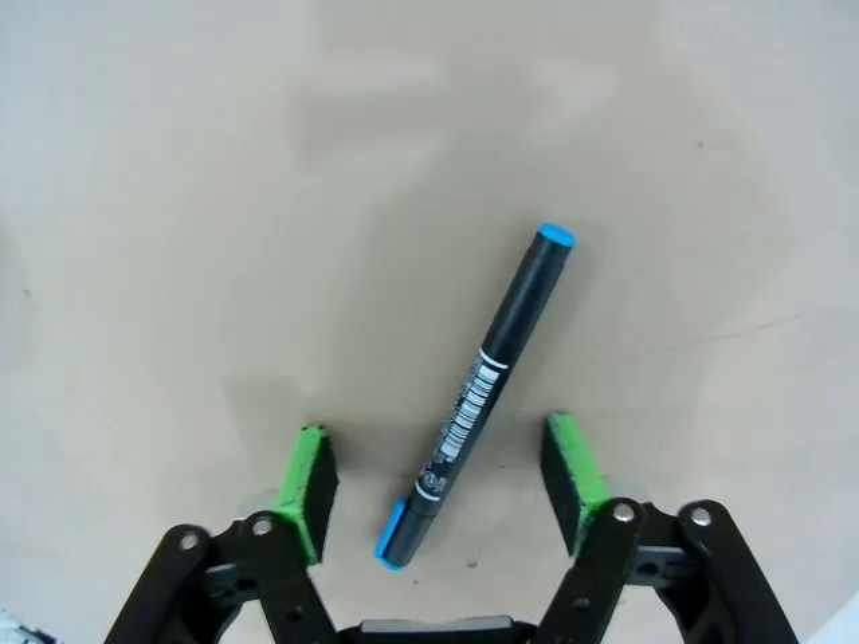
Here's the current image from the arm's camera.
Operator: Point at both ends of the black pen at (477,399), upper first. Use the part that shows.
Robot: (560,227) and (388,567)
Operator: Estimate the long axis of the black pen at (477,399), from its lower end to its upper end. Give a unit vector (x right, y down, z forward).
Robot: [0.34, -0.85, -0.41]
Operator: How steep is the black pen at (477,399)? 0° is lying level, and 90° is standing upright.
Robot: 2°
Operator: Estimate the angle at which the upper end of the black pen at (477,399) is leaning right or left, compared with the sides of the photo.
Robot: 27° right
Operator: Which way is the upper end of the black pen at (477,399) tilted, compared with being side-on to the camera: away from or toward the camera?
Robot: toward
